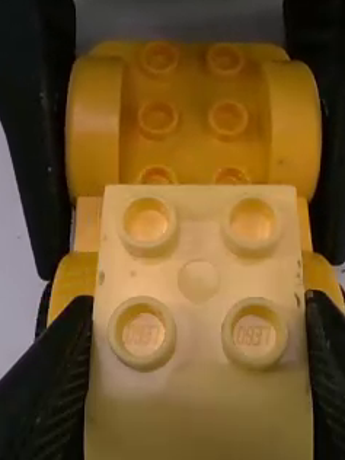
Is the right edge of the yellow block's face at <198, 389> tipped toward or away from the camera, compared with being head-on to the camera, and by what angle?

1° toward

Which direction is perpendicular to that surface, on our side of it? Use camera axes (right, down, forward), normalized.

[-0.06, -0.27, -0.96]

